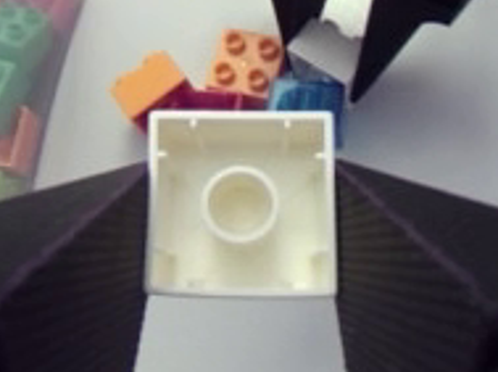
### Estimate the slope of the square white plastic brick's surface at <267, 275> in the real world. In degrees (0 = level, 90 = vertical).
13 degrees

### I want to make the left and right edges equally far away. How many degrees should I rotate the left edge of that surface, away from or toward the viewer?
turn it away from the viewer by 3 degrees

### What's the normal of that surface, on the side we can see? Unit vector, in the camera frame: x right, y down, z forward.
[0.01, -0.12, -0.99]

